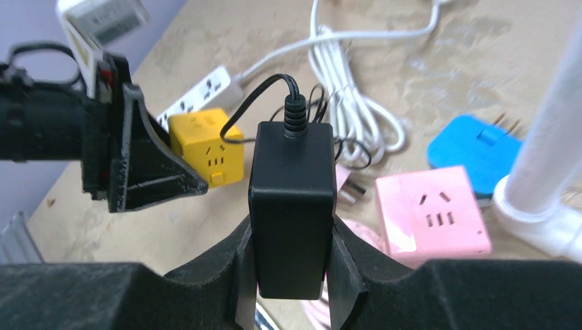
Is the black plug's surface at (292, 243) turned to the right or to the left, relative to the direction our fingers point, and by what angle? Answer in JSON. {"direction": "left", "degrees": 3}
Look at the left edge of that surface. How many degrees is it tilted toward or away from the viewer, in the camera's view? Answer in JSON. {"direction": "away", "degrees": 5}
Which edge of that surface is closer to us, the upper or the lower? The upper edge
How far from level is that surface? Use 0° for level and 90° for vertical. 66°
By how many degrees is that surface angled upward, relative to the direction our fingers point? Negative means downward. 9
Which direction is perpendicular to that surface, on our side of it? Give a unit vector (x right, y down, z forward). x=-0.06, y=0.60, z=-0.80
